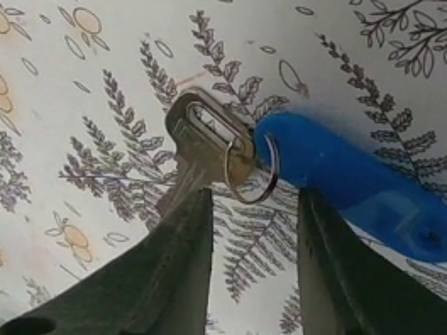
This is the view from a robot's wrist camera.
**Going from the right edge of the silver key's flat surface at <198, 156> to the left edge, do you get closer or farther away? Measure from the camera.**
Farther away.

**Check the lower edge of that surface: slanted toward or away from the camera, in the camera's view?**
Away.

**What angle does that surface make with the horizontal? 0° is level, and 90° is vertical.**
2 deg.

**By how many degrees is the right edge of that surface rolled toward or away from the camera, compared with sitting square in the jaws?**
30 deg toward.

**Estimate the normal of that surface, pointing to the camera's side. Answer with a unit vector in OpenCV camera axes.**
[-0.54, 0.57, -0.62]

